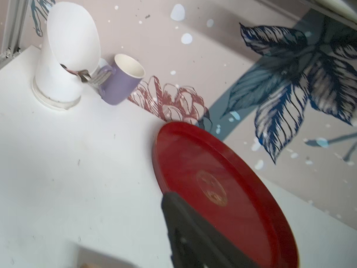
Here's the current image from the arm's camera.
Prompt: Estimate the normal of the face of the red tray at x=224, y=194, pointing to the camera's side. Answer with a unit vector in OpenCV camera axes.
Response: x=0.62, y=-0.61, z=-0.50

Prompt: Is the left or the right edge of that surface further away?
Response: Right.

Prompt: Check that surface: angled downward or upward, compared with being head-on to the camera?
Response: Up.

